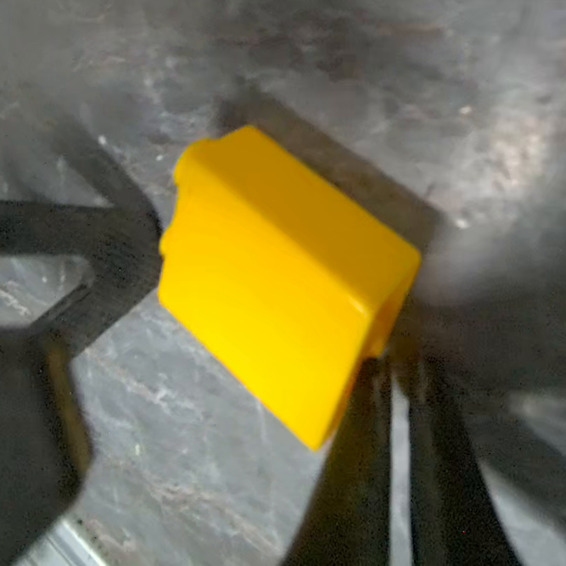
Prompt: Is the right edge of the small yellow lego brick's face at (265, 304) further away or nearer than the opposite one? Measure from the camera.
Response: Nearer.

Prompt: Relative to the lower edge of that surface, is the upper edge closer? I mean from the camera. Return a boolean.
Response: True

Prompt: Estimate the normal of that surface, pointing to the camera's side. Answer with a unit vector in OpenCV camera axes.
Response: x=-0.63, y=0.39, z=-0.67

